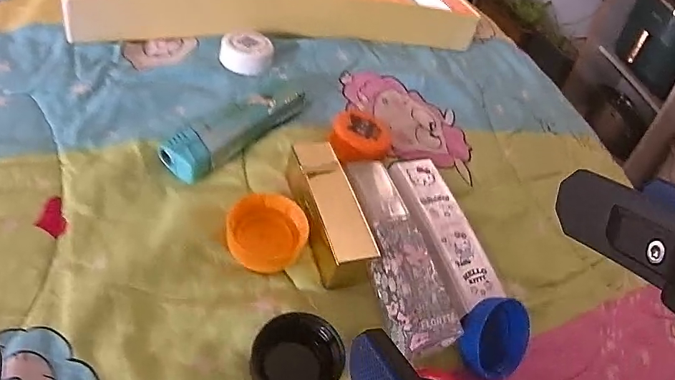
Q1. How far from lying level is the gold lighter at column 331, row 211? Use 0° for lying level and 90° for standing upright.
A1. 0°

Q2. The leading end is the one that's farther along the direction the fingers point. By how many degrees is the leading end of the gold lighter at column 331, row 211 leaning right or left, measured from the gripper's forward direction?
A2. 5° left

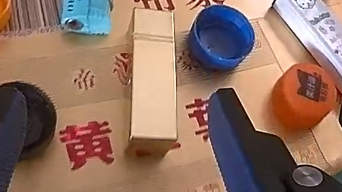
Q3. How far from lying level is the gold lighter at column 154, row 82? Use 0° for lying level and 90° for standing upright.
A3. 2°

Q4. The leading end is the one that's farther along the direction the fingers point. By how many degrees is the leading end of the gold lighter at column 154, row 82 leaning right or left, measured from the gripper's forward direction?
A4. 3° right

